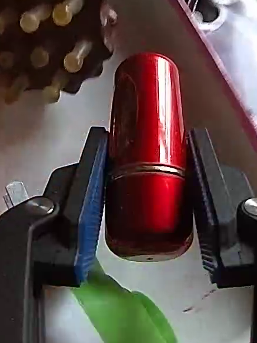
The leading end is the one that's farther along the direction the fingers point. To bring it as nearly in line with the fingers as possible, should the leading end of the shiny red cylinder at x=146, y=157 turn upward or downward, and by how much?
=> turn it down by 30 deg
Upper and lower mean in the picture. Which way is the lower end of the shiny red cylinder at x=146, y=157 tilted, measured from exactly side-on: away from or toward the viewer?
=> toward
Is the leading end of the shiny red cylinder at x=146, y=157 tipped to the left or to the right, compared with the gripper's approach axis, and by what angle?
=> left by 1 deg
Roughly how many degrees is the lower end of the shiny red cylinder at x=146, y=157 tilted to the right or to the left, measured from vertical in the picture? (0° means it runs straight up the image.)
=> right by 1 deg
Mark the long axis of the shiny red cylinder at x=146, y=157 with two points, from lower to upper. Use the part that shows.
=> x=148, y=260 and x=145, y=52
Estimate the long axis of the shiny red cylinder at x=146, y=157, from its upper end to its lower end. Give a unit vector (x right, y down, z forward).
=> (-0.01, 0.92, -0.40)
